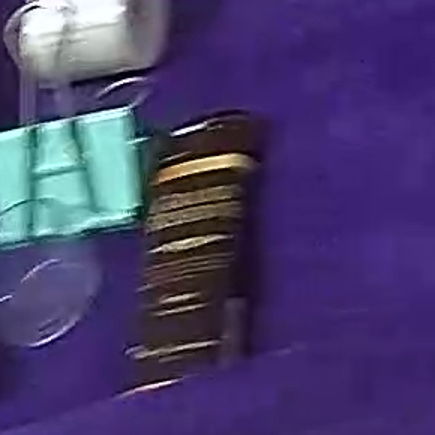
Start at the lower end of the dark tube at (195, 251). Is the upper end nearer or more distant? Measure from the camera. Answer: more distant
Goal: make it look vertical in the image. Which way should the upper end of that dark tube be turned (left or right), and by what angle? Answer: turn it 6° left
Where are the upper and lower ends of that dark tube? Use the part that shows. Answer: (215, 107) and (185, 395)
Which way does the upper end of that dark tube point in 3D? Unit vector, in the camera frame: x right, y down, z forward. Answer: x=0.06, y=-0.75, z=0.66
